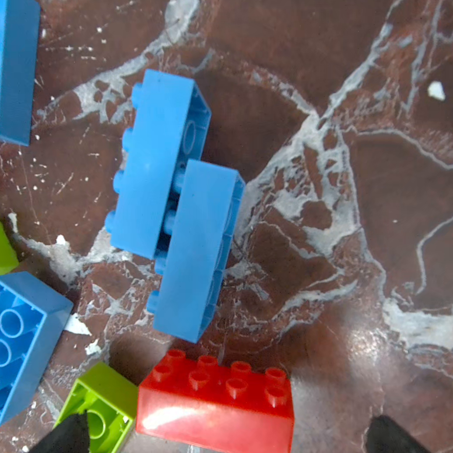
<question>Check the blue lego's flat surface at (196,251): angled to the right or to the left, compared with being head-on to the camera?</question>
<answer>Left</answer>
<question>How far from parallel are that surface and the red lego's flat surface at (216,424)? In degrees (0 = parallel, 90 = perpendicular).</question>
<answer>1°</answer>
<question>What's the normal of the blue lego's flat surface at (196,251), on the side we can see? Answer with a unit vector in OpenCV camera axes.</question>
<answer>[-0.14, 0.02, -0.99]</answer>
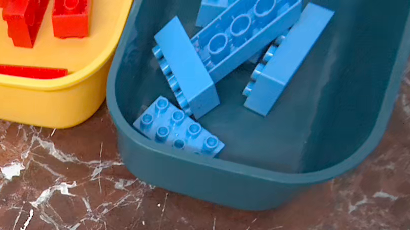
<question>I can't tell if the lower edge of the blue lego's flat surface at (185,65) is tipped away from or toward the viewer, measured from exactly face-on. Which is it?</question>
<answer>Toward</answer>
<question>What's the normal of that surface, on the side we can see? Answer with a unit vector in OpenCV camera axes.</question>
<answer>[-0.24, -0.37, -0.90]</answer>
